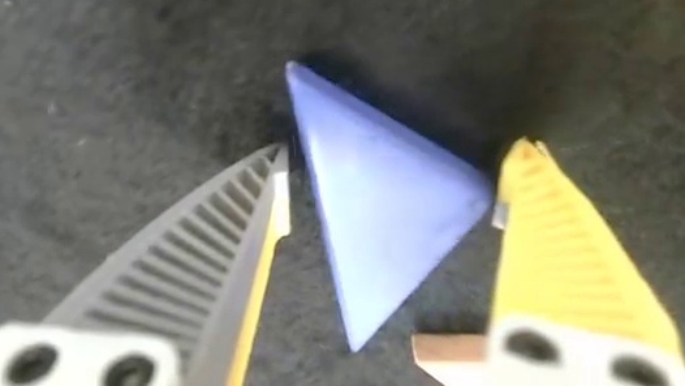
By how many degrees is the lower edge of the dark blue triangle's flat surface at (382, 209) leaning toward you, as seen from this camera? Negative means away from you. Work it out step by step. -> Normal (right, down, forward): (0.01, 0.52, -0.85)
Result: -33
